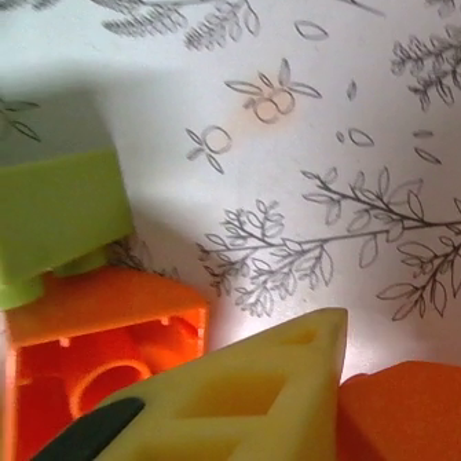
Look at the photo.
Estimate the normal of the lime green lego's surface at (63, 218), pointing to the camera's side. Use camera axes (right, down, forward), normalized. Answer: x=0.86, y=-0.13, z=-0.50
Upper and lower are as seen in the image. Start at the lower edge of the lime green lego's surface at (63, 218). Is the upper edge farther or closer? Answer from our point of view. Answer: Farther
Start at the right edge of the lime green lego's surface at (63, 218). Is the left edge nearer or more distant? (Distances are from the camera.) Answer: Nearer
